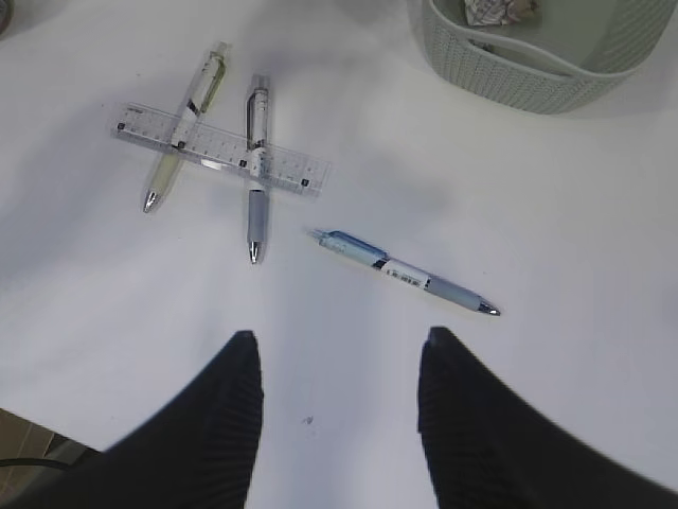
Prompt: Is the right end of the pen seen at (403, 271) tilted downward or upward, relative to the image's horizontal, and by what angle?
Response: 24 degrees downward

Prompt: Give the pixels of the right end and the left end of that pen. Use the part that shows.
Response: (500, 313) and (311, 230)

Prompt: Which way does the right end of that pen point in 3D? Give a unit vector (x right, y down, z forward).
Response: (0.91, 0.40, -0.11)

